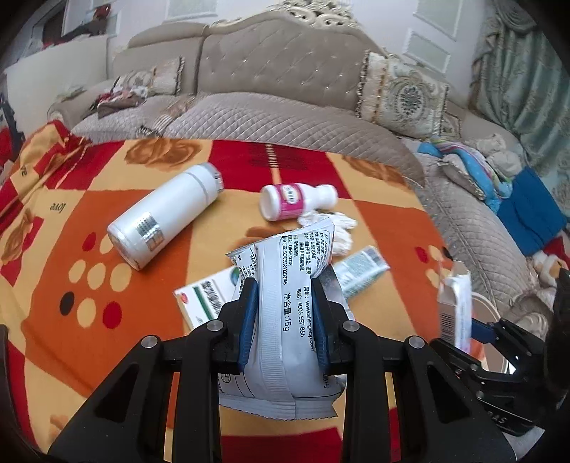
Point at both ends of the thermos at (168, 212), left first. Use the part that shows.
(121, 255) and (219, 172)

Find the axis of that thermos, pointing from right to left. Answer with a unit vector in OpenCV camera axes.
(-0.41, 0.61, -0.67)

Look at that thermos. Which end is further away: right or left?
Right

